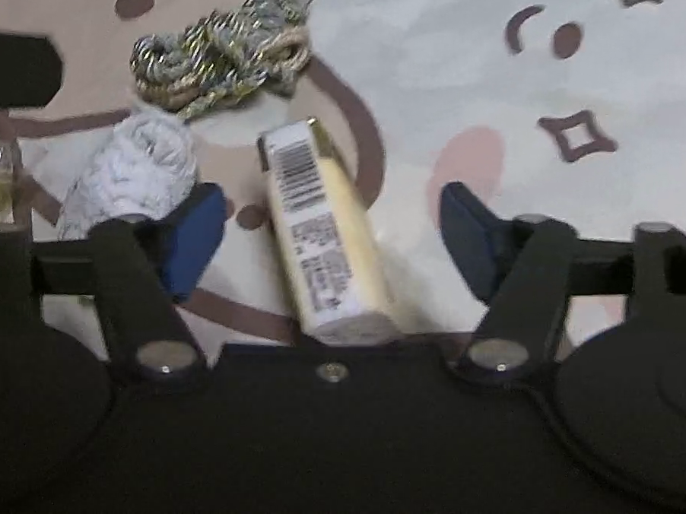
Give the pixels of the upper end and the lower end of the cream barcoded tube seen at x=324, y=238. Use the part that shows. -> x=289, y=124 and x=360, y=350
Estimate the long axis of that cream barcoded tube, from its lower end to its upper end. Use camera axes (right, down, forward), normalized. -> [-0.29, -0.89, 0.35]
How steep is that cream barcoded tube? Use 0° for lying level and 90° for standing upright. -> 4°
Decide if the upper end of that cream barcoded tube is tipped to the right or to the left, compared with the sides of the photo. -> to the left
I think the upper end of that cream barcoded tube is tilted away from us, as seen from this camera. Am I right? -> yes
